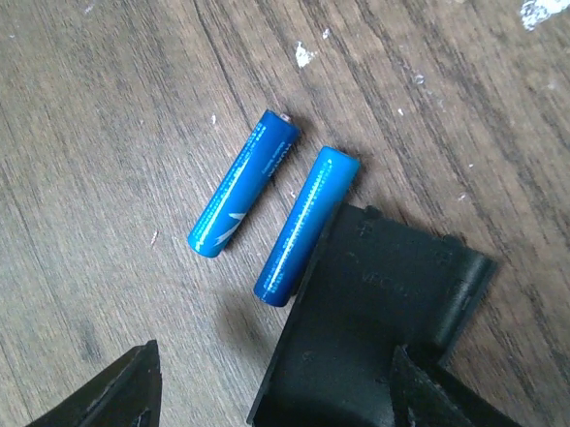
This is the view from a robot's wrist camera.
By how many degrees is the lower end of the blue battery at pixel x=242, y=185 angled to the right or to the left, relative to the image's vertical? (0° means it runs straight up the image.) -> left by 33°
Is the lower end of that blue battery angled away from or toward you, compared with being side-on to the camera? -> away
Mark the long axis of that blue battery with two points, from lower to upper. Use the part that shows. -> x=199, y=253 and x=287, y=116
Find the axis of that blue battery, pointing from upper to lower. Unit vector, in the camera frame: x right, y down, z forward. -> (-0.56, 0.79, 0.25)
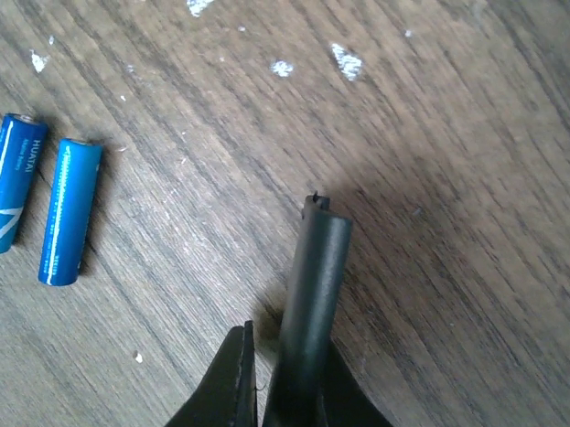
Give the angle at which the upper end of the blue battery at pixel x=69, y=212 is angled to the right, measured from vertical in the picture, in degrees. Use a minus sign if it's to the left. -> 10
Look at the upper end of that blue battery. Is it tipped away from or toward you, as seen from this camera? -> toward
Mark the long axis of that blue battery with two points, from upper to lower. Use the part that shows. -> x=82, y=141 and x=56, y=285
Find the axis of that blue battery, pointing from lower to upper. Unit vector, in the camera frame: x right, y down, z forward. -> (0.28, -0.95, -0.17)
